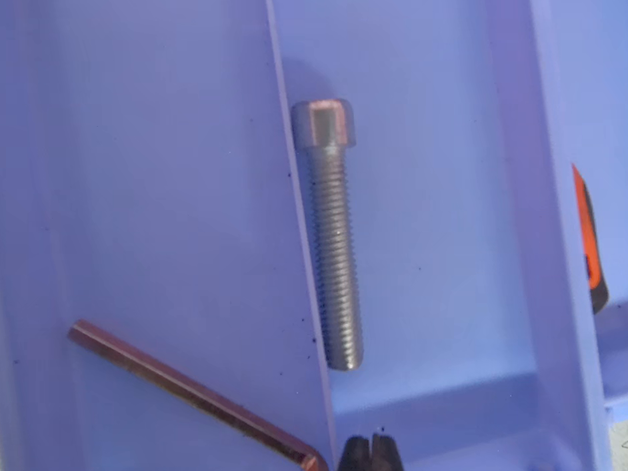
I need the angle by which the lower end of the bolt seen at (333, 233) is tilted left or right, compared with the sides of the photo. 4 degrees right.
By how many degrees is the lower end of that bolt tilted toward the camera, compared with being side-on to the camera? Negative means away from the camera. -8
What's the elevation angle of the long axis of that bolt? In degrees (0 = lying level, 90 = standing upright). 5 degrees.
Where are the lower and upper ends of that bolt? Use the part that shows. (344, 371) and (323, 99)
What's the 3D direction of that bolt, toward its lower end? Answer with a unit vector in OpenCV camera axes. [0.09, 0.99, 0.13]
